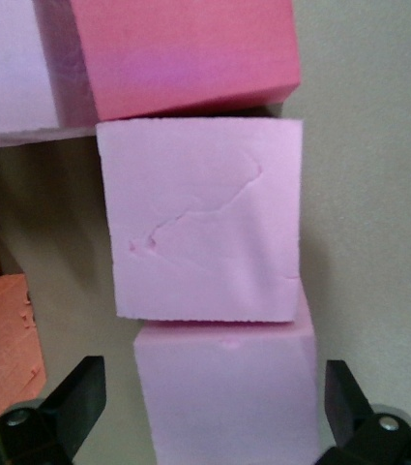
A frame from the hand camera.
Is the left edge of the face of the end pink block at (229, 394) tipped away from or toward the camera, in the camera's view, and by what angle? 4° away from the camera
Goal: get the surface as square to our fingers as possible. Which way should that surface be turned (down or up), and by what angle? turn it 11° up
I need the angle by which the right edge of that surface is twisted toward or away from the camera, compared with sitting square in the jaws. 2° toward the camera
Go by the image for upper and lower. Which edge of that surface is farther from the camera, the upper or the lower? the lower edge
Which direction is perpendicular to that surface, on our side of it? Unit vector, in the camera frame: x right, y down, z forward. [-0.12, 0.26, -0.96]
